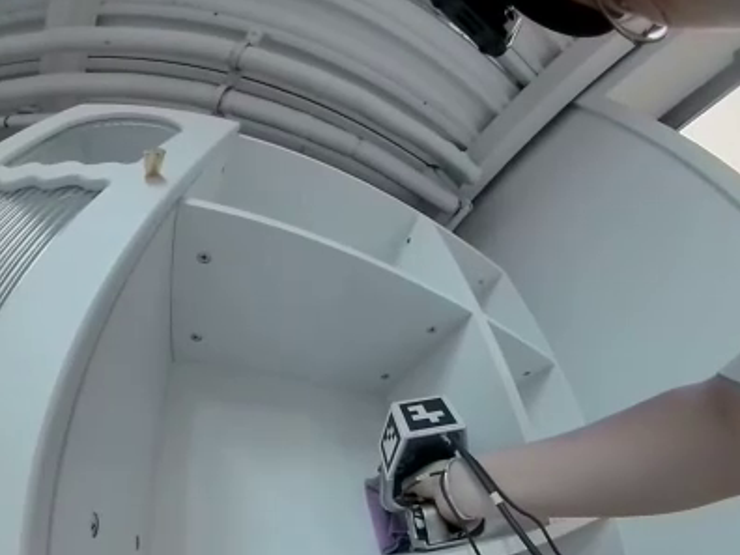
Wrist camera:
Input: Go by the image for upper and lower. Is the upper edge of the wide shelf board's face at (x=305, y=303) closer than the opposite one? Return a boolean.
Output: True
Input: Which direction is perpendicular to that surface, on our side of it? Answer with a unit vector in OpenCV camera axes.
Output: x=0.15, y=0.57, z=-0.81
